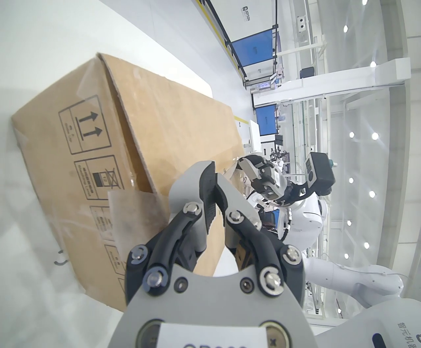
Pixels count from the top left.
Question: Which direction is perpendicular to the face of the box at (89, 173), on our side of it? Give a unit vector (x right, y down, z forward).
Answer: (-0.36, 0.23, -0.90)

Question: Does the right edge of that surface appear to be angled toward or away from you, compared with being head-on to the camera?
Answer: Toward

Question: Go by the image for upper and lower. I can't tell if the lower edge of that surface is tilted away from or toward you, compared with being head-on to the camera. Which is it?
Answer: Away

